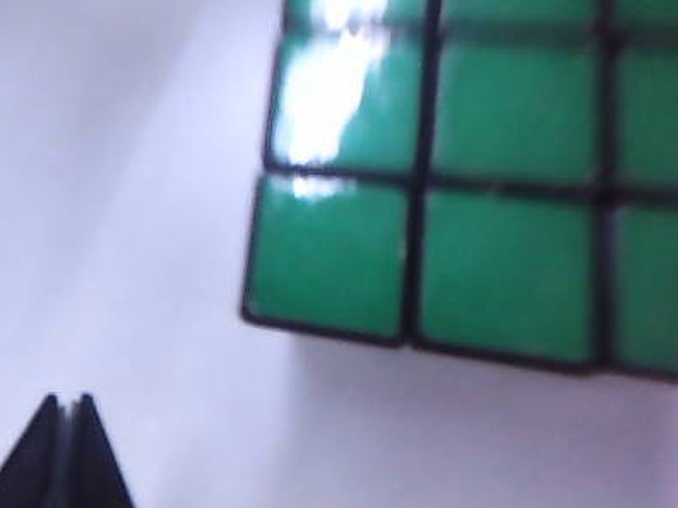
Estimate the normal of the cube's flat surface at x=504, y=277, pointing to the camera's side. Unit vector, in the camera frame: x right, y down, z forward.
(-0.05, -0.14, -0.99)

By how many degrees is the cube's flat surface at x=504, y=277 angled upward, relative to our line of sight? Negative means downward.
7

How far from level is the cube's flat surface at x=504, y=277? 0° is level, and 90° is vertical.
1°

